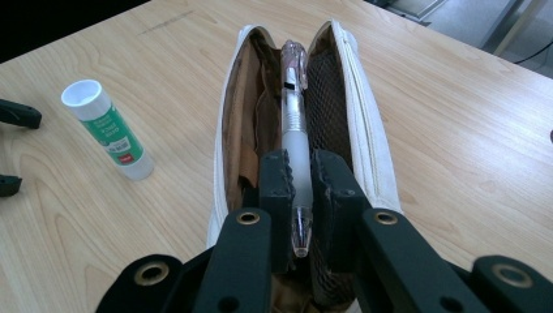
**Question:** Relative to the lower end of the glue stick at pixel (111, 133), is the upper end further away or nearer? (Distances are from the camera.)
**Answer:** Nearer

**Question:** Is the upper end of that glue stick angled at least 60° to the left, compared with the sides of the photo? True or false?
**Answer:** False

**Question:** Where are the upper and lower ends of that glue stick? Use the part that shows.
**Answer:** (75, 82) and (143, 178)

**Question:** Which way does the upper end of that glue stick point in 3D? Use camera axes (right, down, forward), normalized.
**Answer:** [-0.01, -0.60, -0.80]

